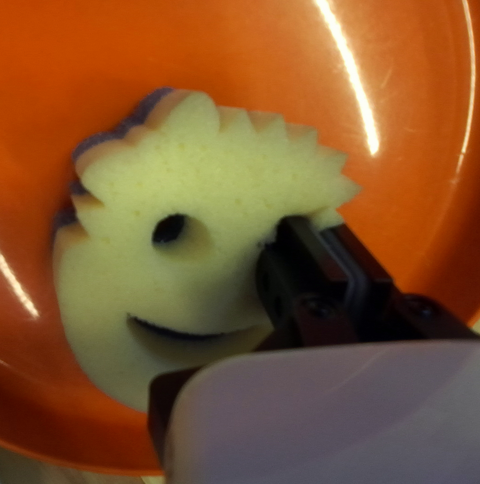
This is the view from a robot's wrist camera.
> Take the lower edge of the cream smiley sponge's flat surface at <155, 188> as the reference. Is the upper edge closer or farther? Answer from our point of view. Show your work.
Normal (right, down, forward): [0.25, 0.40, -0.88]
Result: closer
